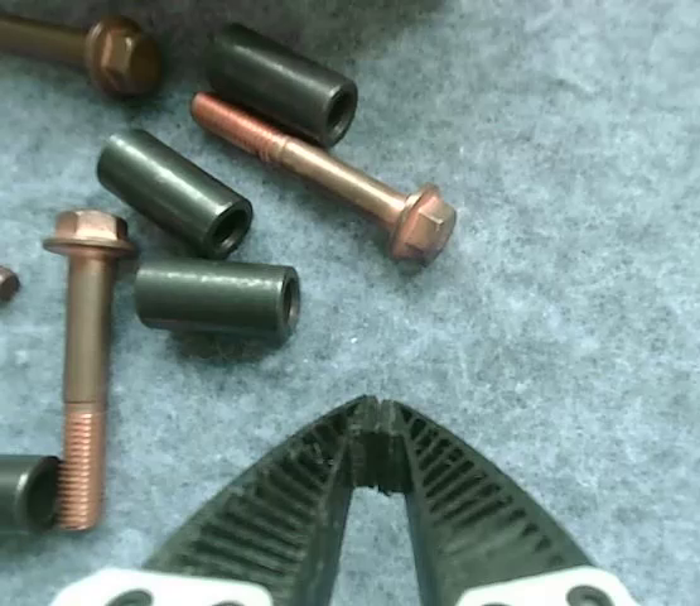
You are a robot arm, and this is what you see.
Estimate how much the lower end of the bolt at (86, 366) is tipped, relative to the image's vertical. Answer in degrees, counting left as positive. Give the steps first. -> Ends: lower (80, 529); upper (92, 210)
Result: 2
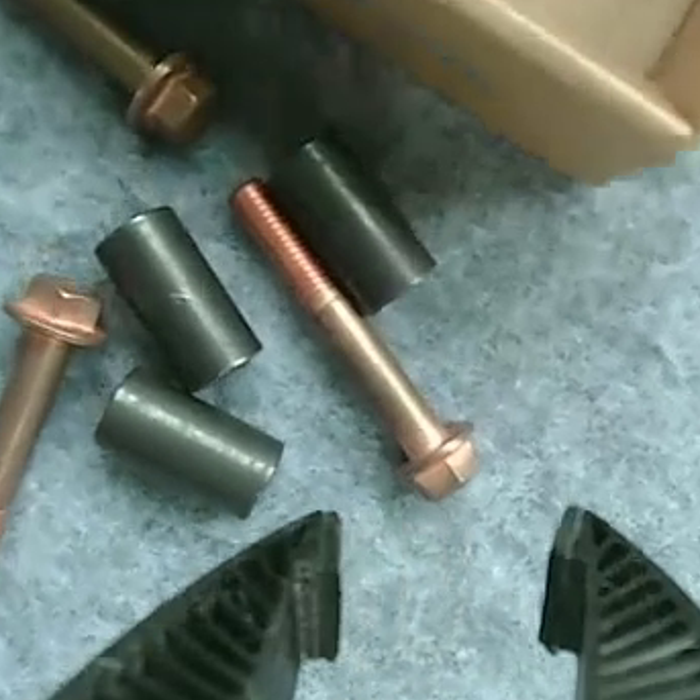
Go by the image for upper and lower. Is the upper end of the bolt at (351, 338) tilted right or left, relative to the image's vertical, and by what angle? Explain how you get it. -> Ends: upper (239, 187); lower (461, 486)
Result: 37° left
